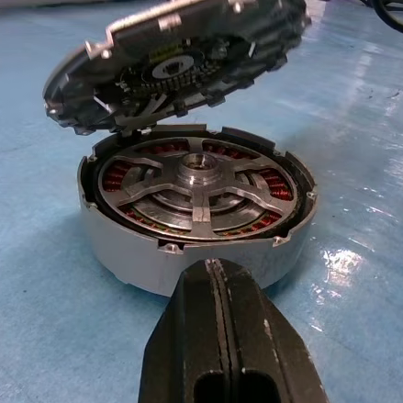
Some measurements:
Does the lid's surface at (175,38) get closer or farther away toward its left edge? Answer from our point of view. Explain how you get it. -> Normal (right, down, forward): x=0.29, y=0.95, z=-0.06
Result: Closer.
